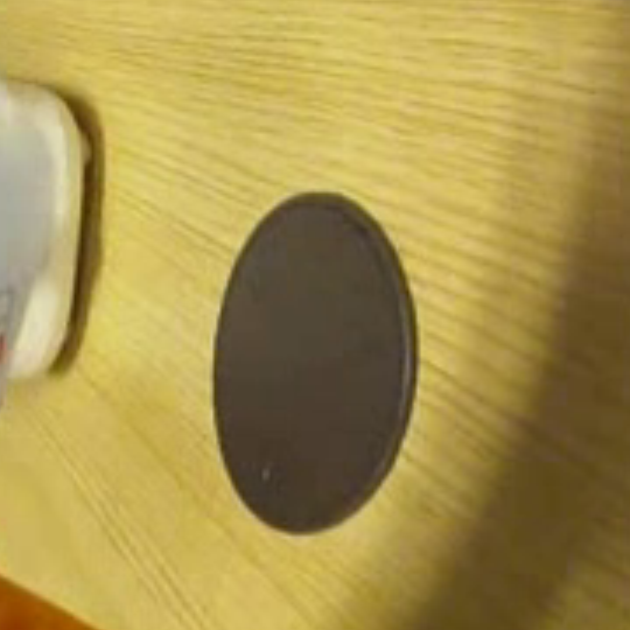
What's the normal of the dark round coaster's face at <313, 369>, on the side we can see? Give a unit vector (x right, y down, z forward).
[-0.81, -0.07, -0.58]
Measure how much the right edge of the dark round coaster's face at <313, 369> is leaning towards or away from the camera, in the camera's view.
towards by 54 degrees
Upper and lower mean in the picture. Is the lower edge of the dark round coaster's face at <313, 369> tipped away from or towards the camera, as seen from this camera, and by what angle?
towards by 5 degrees
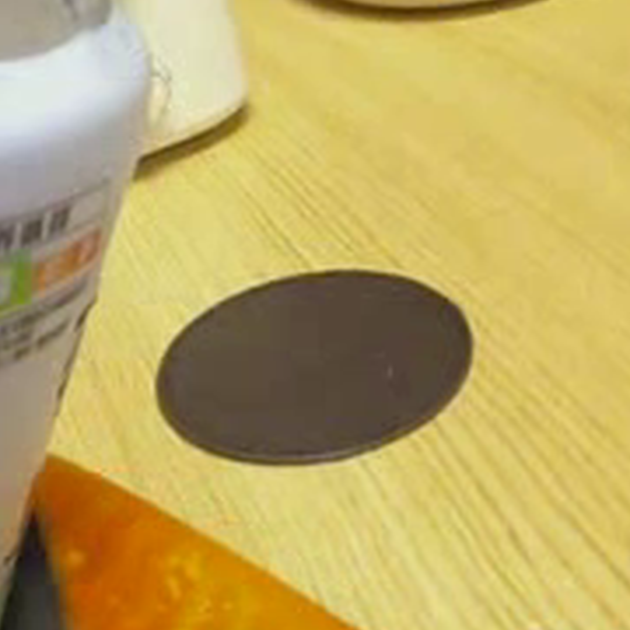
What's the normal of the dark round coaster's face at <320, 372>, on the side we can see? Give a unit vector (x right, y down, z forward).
[-0.13, -0.74, -0.65]
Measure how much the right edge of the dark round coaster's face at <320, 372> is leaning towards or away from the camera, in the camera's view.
towards by 10 degrees
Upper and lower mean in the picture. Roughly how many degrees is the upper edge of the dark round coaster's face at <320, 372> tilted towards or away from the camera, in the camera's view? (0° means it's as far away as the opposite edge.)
away by 46 degrees
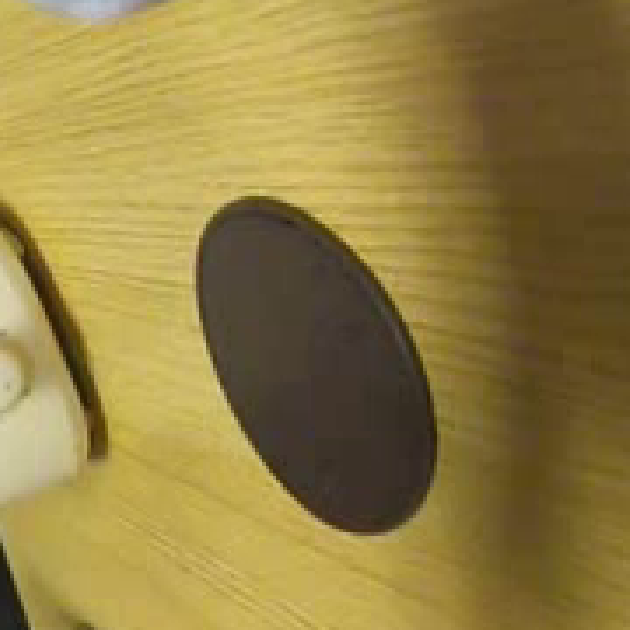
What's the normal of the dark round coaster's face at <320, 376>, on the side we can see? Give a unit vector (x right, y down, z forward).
[-0.77, 0.33, -0.55]
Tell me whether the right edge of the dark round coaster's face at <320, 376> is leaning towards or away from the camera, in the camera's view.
towards
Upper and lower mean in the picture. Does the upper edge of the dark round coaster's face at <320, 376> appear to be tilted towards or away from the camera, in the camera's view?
towards
